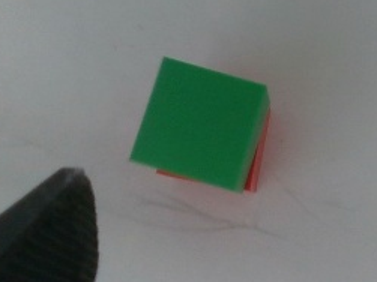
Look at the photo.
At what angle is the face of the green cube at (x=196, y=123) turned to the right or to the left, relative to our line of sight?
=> To the left by 1°
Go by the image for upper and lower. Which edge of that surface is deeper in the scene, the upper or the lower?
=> The upper edge
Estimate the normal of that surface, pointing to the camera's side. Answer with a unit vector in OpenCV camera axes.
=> [-0.03, -0.16, -0.99]
